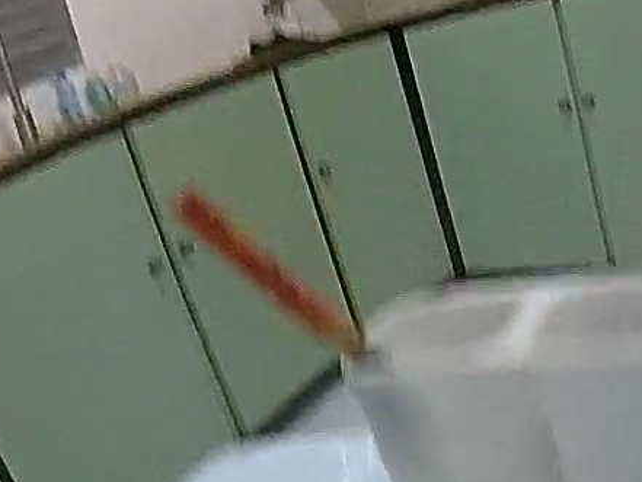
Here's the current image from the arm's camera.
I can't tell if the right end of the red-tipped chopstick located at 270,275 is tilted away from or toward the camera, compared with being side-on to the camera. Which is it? Away from the camera.
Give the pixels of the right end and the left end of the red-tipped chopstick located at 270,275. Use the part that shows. 362,355 and 178,197
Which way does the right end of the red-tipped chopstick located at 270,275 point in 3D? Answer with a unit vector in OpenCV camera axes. (0.71, 0.65, 0.25)
